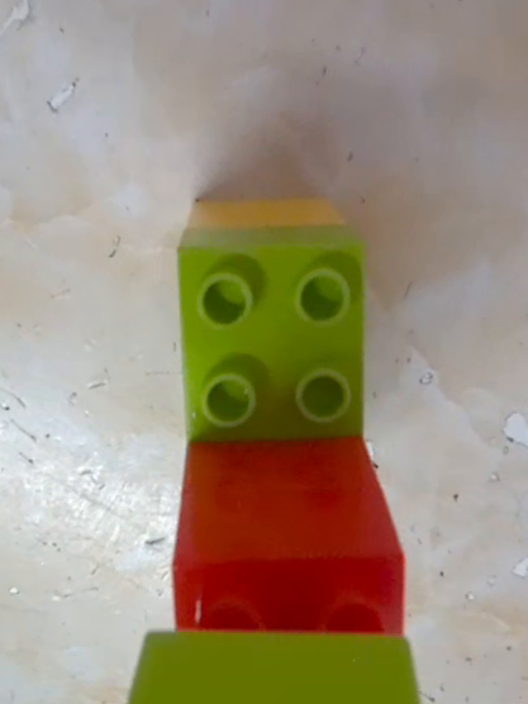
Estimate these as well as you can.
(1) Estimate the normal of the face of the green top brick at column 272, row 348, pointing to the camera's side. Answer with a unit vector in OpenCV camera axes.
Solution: [-0.01, 0.24, -0.97]
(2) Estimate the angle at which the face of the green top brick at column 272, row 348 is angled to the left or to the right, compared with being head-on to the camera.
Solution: 0 degrees.
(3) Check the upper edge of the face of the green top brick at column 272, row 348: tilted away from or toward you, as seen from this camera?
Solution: Toward me.
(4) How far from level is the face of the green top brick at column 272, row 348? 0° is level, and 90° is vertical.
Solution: 3 degrees.
